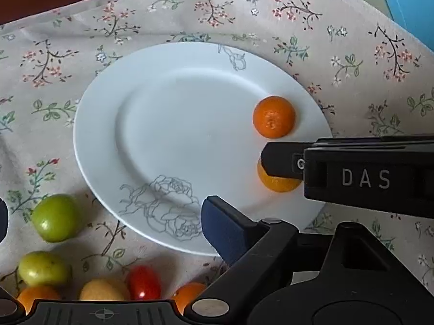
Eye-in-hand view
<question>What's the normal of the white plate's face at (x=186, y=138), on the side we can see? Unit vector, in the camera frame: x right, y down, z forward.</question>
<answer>[0.23, -0.56, -0.80]</answer>
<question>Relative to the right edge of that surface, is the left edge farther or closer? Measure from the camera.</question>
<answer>Closer.</answer>
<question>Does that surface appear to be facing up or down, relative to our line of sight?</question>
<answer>Up.</answer>
